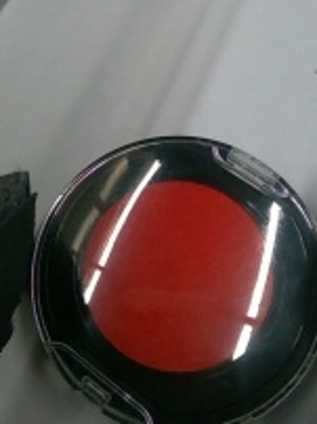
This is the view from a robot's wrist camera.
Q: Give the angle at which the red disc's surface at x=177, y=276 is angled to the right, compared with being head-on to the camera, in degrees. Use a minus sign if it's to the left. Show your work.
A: Normal (right, down, forward): (0.02, -0.31, -0.95)
Result: 4
